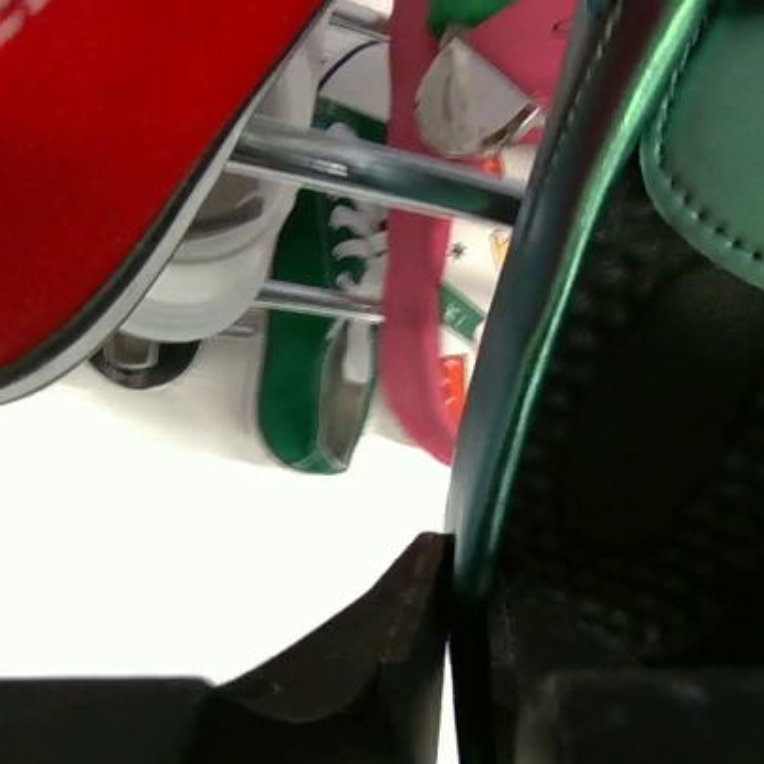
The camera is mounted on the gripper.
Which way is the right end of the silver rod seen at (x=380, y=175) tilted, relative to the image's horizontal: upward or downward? down
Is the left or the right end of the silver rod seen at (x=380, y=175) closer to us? left
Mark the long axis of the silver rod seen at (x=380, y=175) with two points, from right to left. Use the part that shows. (x=520, y=208) and (x=229, y=139)
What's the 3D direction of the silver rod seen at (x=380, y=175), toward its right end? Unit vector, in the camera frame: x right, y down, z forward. [0.96, 0.11, 0.27]
